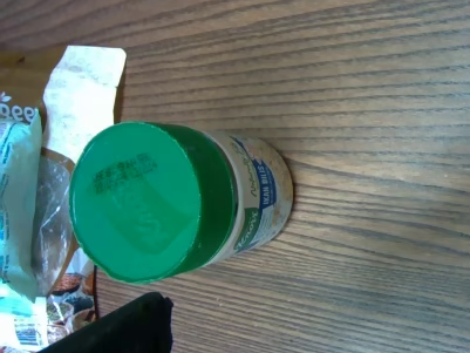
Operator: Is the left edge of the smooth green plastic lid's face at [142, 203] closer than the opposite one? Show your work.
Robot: Normal (right, down, forward): [-0.55, 0.01, -0.83]
Result: No.
